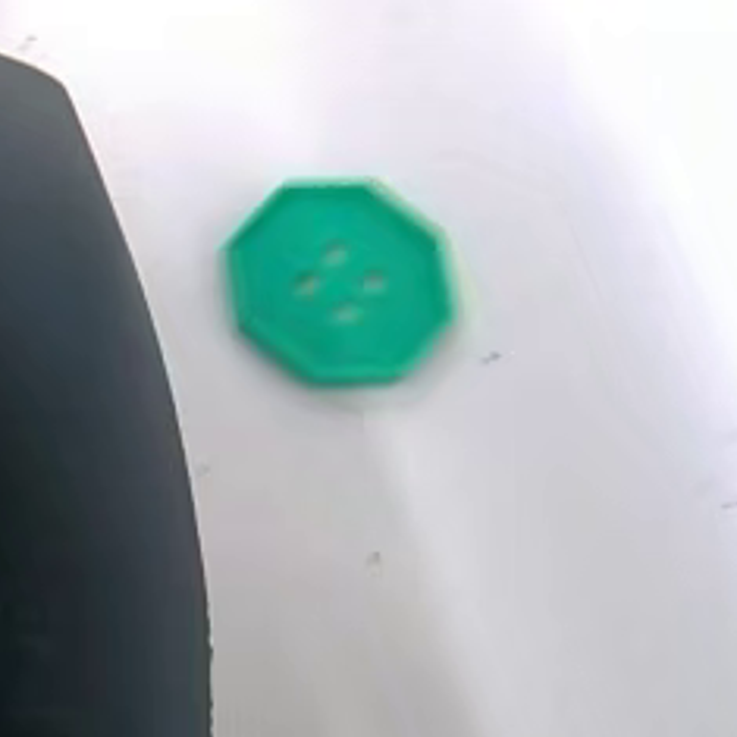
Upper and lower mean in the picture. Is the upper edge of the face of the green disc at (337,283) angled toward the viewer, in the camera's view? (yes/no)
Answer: no
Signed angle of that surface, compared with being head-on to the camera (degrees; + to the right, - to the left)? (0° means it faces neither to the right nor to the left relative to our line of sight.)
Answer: 25
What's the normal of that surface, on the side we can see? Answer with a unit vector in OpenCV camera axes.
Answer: (0.39, -0.46, -0.80)
